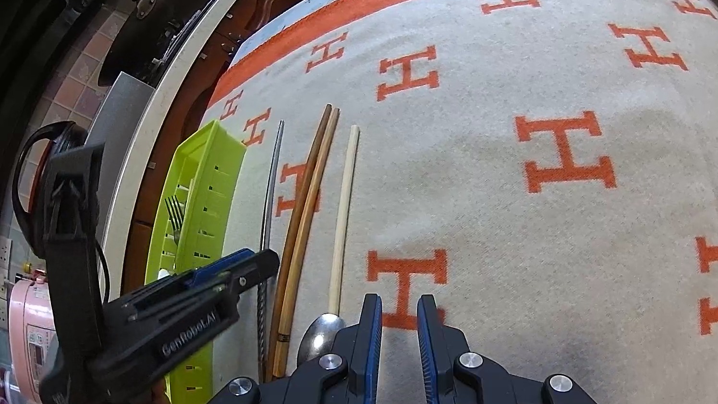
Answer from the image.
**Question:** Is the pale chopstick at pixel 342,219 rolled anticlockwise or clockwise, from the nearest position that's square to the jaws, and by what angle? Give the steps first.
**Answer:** Ends: upper 355,125; lower 332,314
Axis, lower to upper (right, down, forward): (0.11, -0.94, 0.31)
Fingers: (0.12, -0.15, 0.98)
Result: 5 deg clockwise.

